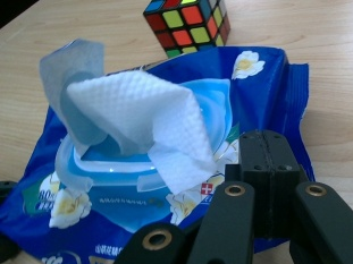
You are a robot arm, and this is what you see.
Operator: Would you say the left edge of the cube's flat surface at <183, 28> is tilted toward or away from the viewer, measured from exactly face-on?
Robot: Away
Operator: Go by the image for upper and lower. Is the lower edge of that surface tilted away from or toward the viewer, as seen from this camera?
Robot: Away
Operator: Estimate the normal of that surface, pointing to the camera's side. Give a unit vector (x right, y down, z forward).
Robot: (-0.28, 0.82, -0.49)
